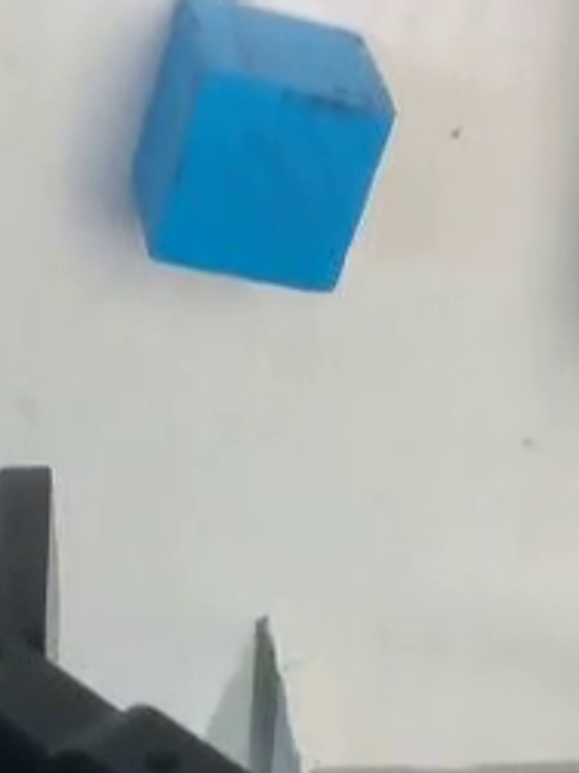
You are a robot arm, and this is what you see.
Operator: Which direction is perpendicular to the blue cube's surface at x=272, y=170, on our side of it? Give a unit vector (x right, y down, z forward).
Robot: [0.13, 0.50, -0.86]
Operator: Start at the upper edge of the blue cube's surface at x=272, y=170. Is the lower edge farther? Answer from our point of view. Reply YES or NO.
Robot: YES
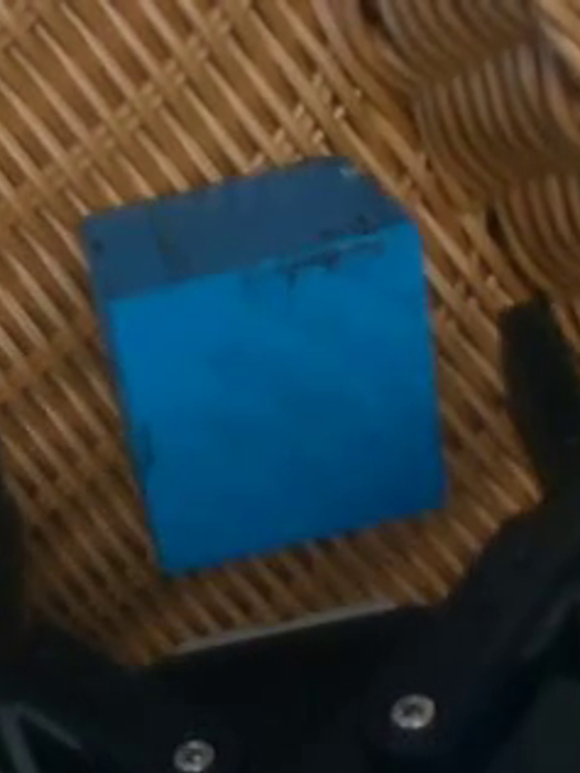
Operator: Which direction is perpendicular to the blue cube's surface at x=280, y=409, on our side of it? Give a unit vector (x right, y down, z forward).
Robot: [0.17, 0.39, -0.90]
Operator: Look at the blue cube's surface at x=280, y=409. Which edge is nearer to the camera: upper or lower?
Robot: upper
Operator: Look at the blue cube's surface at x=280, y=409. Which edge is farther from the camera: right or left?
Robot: right
